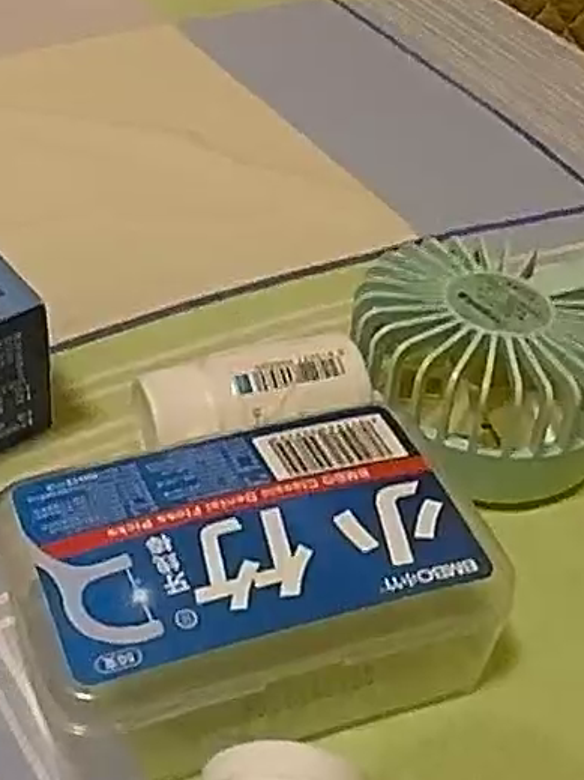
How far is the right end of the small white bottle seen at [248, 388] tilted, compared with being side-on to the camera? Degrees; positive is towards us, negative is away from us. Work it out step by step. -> Ends: right [366, 361]; left [130, 418]
Axis, left to right (right, down, forward): x=0.94, y=-0.23, z=0.26
Result: -13
